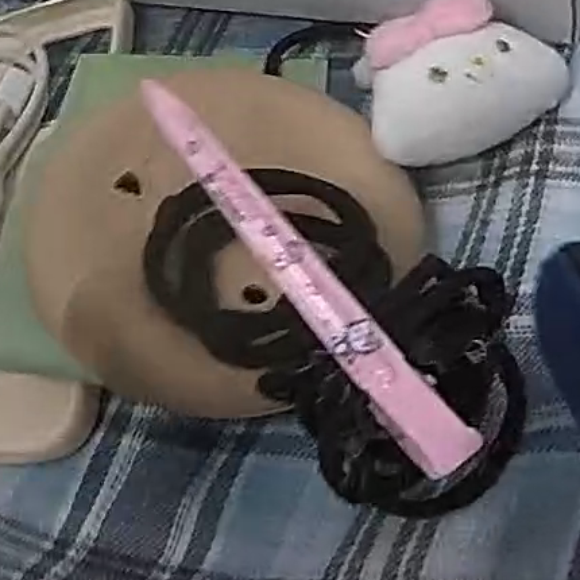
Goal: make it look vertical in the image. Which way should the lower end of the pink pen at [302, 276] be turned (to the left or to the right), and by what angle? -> Turn it left by 40°.
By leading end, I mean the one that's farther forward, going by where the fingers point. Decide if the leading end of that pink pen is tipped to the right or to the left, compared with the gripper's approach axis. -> Left.
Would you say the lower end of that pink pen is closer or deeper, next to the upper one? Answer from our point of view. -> Closer.
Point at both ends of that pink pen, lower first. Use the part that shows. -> [463, 466] and [145, 80]
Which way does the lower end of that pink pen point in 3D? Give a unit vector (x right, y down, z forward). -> [0.61, 0.77, -0.19]
